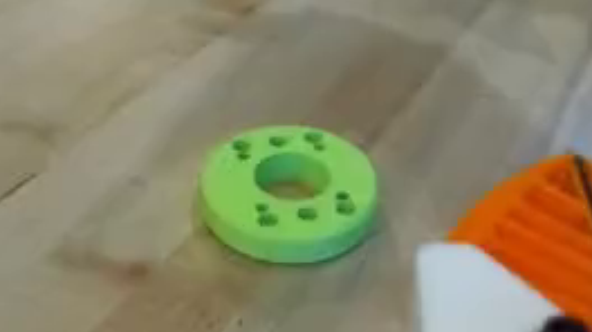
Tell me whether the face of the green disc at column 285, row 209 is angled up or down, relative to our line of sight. Up.
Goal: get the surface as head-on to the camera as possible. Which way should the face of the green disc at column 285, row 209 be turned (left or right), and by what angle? Turn it left by 3 deg.
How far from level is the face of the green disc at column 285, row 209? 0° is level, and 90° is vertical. 1 deg.
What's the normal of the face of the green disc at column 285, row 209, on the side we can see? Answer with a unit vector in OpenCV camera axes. [0.05, -0.76, -0.65]
